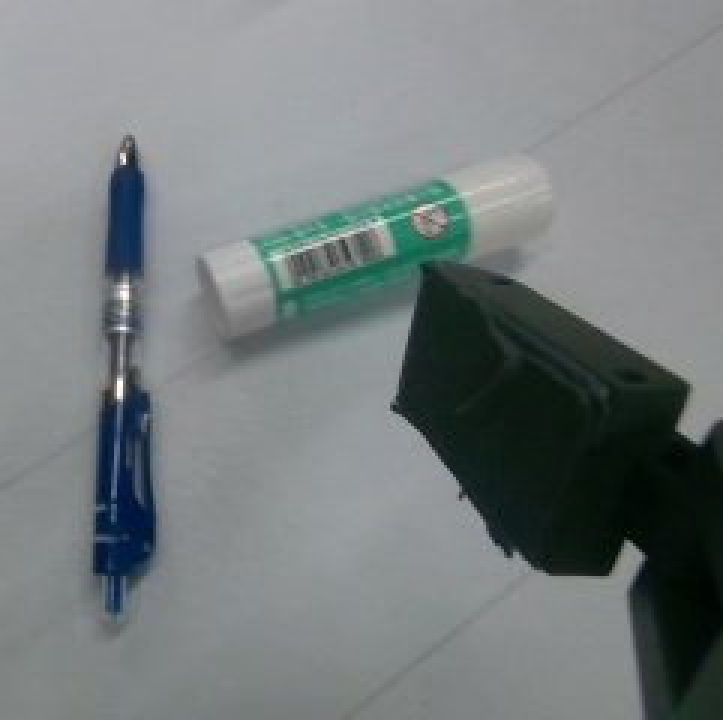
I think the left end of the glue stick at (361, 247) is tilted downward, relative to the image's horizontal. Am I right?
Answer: yes
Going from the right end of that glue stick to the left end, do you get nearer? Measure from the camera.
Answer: yes
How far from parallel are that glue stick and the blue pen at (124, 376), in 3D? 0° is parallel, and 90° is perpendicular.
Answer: 72°
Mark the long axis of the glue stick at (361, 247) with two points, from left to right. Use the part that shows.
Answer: (204, 299) and (549, 185)
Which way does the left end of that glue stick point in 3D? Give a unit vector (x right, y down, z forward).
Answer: x=-0.88, y=0.32, z=-0.34
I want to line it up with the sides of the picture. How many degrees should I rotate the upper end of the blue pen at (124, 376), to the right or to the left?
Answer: 0°
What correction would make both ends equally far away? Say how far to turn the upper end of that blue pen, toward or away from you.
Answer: turn it toward me by 22°
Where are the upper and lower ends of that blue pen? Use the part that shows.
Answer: (126, 136) and (122, 619)
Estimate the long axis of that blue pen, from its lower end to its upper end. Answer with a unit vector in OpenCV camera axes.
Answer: x=-0.11, y=-0.94, z=0.33
